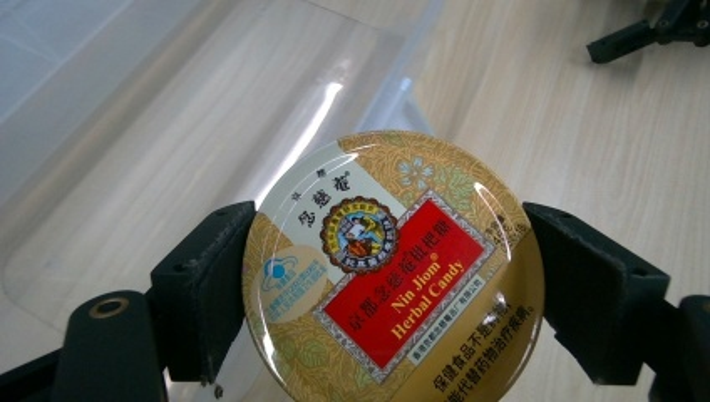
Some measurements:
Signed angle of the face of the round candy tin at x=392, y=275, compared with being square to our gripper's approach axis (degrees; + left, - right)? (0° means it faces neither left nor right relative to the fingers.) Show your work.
Normal (right, down, forward): x=0.03, y=-0.22, z=-0.98
Fingers: x=0.00, y=-0.30, z=0.95
Result: -2
